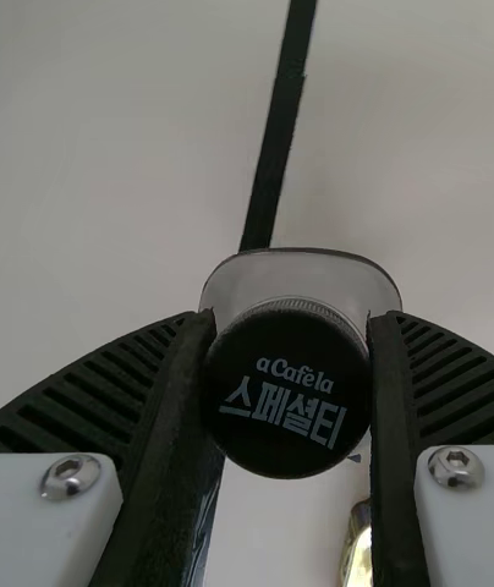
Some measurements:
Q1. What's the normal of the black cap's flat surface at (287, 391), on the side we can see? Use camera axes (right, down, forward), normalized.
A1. [-0.21, 0.06, -0.98]

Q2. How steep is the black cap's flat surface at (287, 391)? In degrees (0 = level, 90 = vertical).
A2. 7°

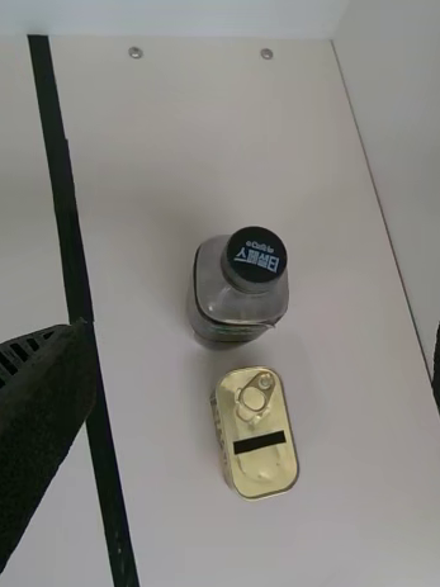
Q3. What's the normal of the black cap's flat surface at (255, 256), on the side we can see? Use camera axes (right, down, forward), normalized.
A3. [0.11, -0.28, -0.95]

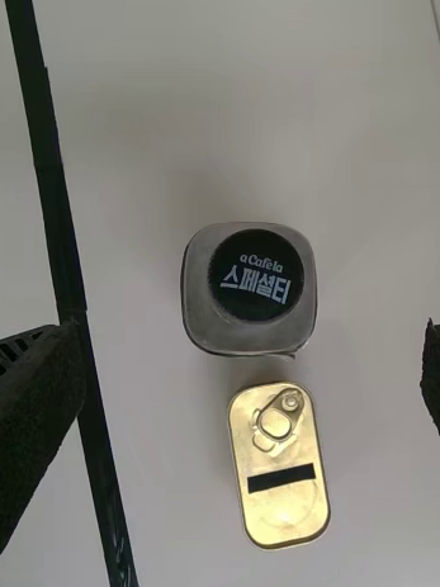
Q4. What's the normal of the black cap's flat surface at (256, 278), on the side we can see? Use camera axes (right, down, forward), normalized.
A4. [-0.03, -0.09, -1.00]

